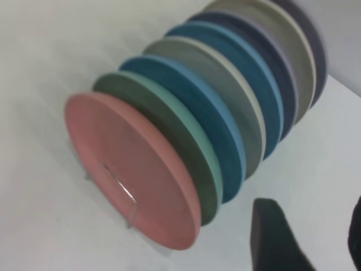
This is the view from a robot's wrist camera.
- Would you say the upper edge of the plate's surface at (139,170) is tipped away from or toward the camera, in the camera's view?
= toward the camera
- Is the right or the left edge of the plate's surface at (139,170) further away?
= the left edge
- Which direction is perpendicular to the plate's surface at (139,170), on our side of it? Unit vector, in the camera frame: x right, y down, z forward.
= (-0.68, 0.55, -0.49)
